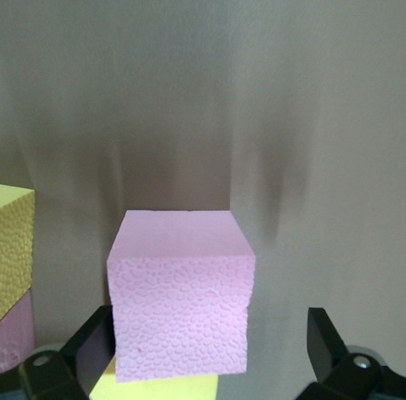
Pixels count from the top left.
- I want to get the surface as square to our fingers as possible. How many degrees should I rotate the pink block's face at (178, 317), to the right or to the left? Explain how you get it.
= Normal (right, down, forward): [0.07, 0.26, -0.96]
Fingers: [0.09, -0.08, 0.99]
Result: turn it 9 degrees left
